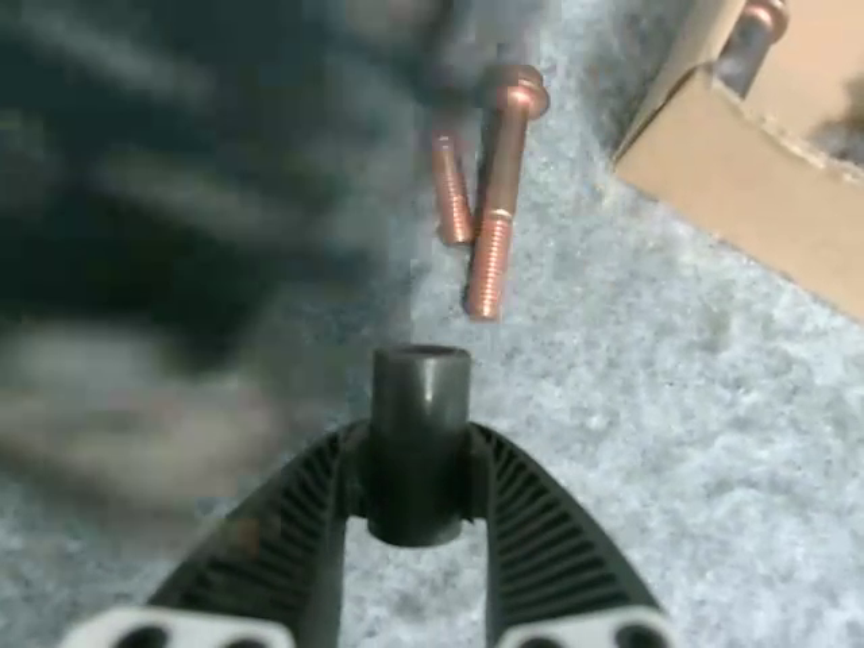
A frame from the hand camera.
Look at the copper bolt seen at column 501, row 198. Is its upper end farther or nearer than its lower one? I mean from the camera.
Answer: farther
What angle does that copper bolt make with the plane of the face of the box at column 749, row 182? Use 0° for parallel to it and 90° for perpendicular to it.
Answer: 69 degrees
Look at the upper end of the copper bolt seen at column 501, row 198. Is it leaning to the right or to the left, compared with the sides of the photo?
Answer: right
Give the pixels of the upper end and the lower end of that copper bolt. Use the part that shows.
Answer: column 523, row 65 and column 480, row 320
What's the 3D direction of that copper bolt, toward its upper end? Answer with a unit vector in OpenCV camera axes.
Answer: x=0.18, y=-0.96, z=0.21
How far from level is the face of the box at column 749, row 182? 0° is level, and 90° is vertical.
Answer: 86 degrees
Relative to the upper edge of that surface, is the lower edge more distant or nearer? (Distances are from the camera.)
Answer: more distant
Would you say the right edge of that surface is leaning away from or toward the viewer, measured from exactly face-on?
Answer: toward
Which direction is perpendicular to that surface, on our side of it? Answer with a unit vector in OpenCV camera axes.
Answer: x=-0.51, y=0.83, z=-0.23
